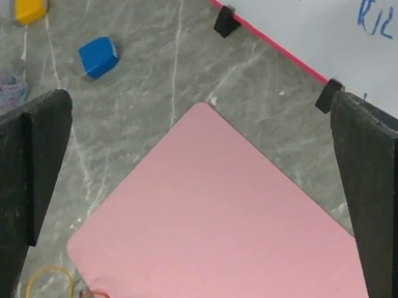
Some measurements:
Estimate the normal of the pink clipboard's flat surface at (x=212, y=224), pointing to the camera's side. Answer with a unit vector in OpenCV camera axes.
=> x=-0.37, y=-0.25, z=-0.89
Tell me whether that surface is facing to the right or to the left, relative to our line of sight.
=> Left.
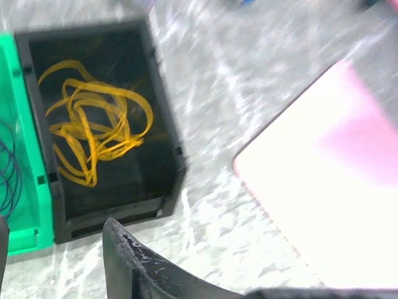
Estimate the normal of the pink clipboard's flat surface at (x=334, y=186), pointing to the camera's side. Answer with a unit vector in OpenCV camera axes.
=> x=0.52, y=-0.21, z=-0.83
